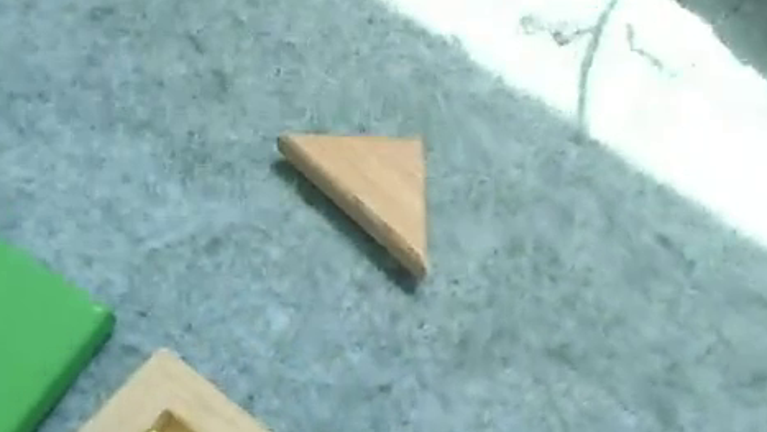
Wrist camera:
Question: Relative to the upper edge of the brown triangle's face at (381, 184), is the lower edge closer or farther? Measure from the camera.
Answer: Closer.

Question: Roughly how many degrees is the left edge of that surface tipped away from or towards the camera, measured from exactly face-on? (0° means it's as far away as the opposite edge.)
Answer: Towards the camera by 8 degrees.

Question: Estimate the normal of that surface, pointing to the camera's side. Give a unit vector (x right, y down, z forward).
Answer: x=0.12, y=-0.47, z=-0.87

